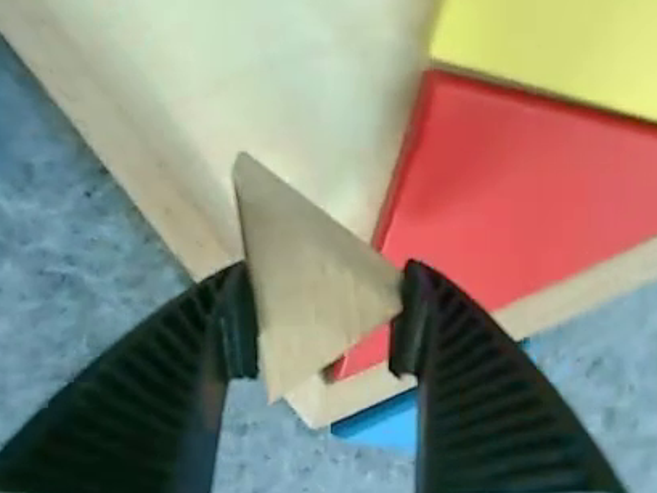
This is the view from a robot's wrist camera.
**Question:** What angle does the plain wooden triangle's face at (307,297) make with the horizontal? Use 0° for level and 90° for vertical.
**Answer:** 14 deg.

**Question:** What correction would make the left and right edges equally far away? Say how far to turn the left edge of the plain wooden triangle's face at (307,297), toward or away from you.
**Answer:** Turn it toward me by 11 deg.

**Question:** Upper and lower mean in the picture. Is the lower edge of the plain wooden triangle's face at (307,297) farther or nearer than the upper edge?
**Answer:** Farther.

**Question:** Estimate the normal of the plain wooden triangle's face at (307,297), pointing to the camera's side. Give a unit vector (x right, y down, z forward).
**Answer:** (-0.16, 0.33, -0.93)

